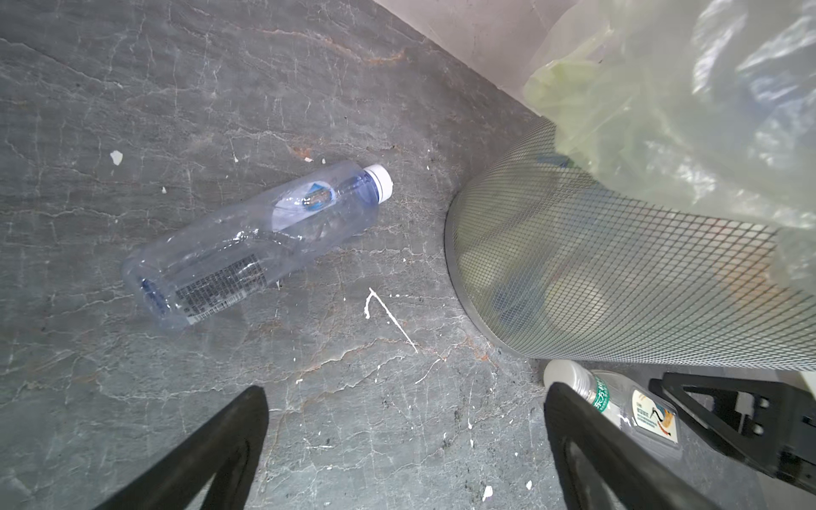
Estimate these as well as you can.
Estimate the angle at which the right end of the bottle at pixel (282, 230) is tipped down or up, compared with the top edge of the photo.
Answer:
up by 27°
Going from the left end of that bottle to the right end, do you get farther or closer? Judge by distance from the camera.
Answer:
farther
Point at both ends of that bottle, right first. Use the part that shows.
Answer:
(388, 175) and (139, 304)
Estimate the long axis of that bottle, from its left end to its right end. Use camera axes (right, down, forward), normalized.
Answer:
[0.67, -0.49, 0.55]
